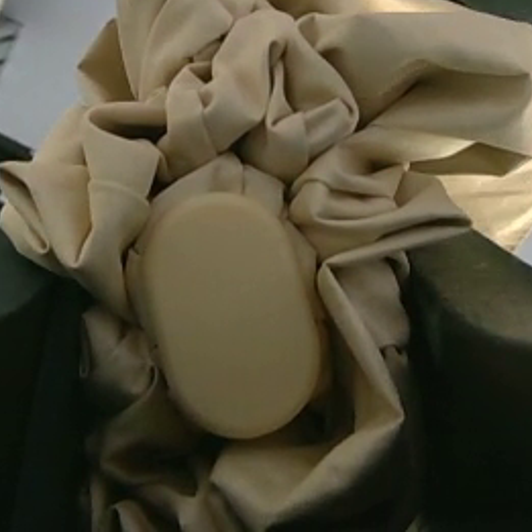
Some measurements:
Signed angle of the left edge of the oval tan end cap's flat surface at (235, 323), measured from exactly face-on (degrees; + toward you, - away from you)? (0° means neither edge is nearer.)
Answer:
-4
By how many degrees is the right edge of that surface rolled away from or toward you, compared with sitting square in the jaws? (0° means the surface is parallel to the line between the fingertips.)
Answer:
Toward by 2 degrees.
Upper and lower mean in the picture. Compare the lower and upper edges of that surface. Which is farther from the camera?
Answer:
Lower.
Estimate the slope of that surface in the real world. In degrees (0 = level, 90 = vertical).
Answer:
85 degrees.
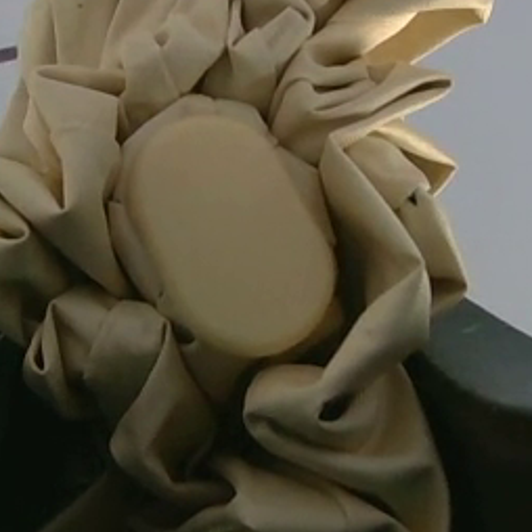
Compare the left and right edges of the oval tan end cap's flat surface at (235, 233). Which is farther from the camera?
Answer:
Right.
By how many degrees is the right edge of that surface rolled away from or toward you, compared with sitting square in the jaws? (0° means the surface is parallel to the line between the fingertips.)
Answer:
Away by 8 degrees.
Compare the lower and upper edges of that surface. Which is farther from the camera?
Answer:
Upper.
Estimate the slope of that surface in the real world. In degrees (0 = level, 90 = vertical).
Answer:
88 degrees.
